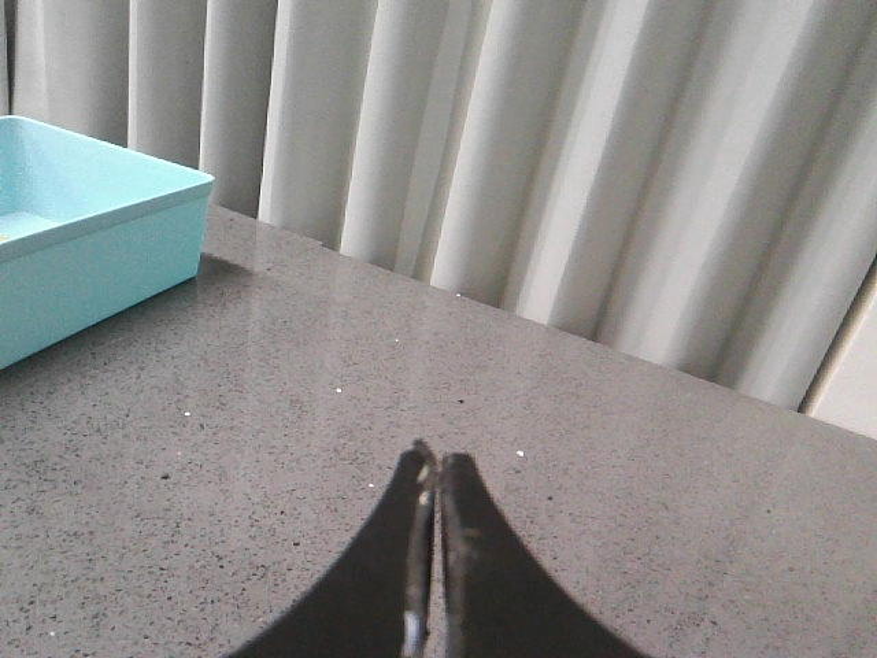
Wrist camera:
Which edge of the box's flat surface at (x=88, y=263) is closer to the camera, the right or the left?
left

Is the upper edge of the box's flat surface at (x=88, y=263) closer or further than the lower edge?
closer

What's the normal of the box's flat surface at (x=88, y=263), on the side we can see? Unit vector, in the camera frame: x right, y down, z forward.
(0.91, 0.38, -0.15)

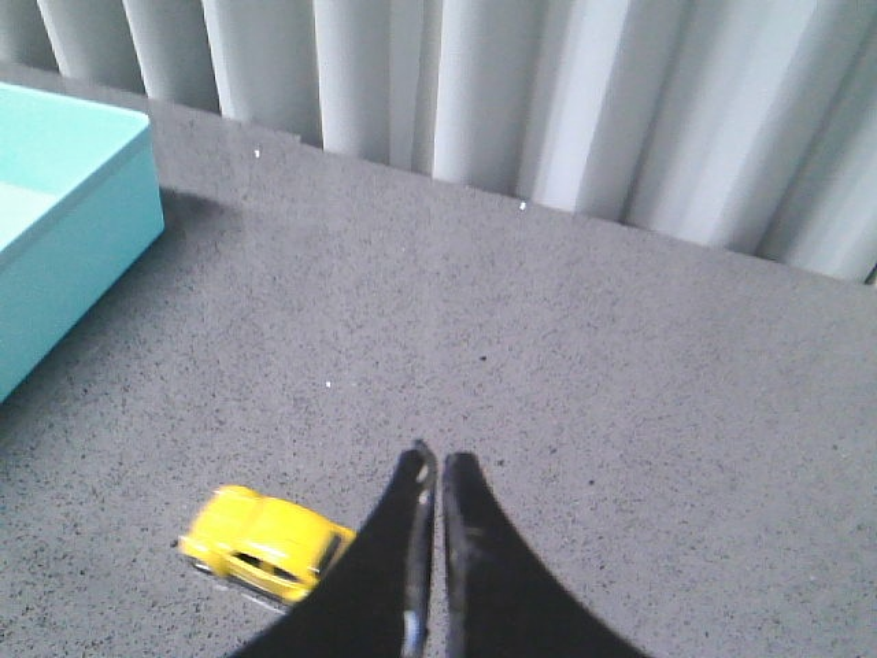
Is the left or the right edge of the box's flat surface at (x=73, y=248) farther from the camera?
right

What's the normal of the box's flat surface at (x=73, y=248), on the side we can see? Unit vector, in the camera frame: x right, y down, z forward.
(0.96, 0.28, -0.09)

